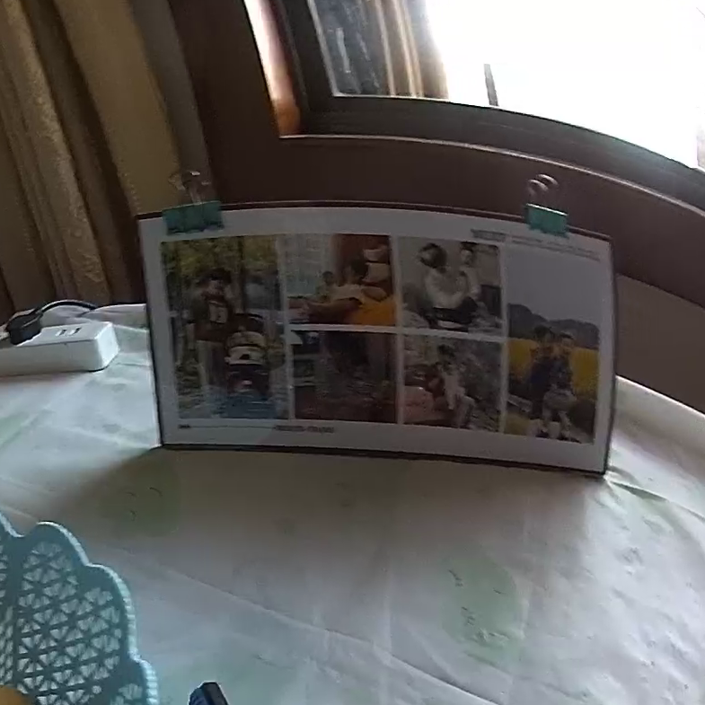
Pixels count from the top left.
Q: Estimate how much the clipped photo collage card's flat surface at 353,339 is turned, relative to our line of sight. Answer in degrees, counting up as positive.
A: -4
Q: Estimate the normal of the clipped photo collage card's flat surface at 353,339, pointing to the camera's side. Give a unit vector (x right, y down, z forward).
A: x=0.07, y=0.09, z=-0.99
